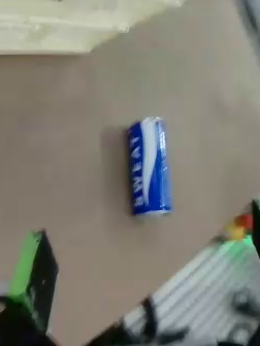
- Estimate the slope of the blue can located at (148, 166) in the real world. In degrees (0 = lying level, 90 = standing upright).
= 3 deg
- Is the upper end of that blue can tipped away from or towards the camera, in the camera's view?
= away from the camera
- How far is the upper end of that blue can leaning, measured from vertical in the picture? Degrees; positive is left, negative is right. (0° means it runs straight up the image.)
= 1
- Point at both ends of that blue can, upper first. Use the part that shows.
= (147, 117) and (149, 214)
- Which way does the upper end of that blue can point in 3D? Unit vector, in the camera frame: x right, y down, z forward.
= x=-0.01, y=-0.99, z=0.13
